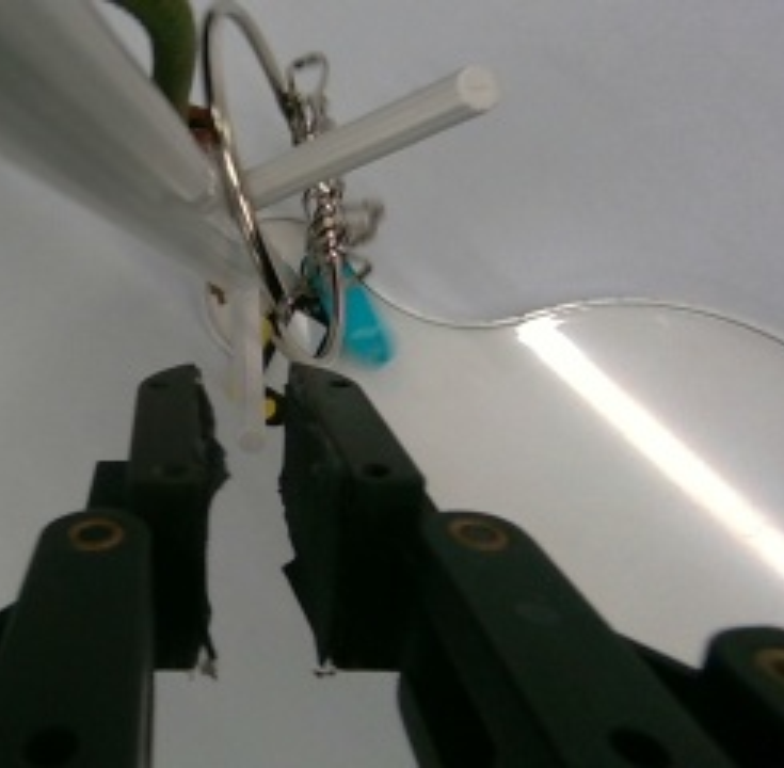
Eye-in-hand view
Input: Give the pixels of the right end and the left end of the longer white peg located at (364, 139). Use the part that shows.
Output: (495, 79) and (248, 193)
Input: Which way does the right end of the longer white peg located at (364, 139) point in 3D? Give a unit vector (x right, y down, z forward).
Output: (0.83, -0.13, -0.54)
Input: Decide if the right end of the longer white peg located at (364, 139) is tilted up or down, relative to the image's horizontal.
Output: Up.
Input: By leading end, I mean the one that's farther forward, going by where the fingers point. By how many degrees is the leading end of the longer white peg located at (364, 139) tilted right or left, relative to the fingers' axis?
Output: Left by 43°.
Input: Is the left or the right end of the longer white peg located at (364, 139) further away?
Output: Left.
